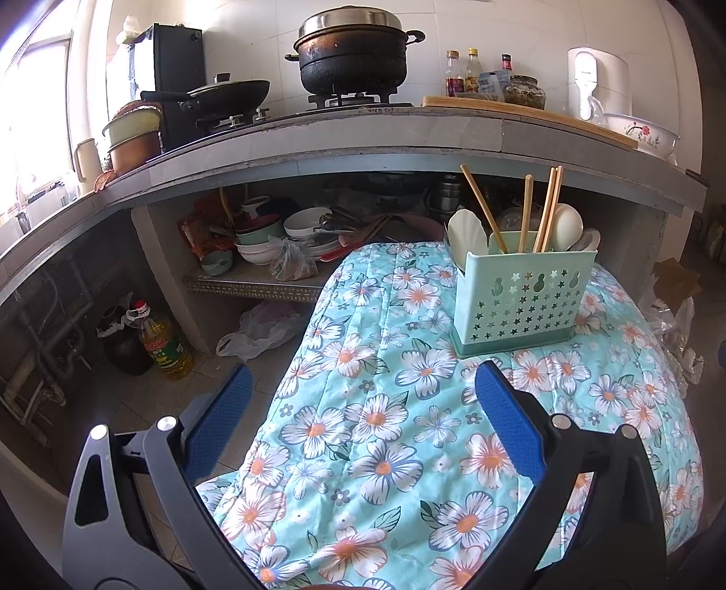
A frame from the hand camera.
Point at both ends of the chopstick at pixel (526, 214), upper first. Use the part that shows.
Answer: (530, 174) and (521, 253)
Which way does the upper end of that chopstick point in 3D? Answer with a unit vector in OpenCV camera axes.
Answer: [-0.32, -0.53, -0.78]
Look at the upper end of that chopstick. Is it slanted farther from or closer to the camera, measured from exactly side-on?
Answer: Closer
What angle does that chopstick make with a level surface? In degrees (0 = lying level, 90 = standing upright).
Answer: 69 degrees
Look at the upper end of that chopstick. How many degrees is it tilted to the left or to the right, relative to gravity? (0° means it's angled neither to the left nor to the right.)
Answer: 3 degrees left
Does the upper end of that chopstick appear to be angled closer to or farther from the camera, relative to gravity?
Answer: Closer
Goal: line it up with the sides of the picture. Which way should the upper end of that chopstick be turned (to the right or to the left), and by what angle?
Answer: Turn it 6 degrees left
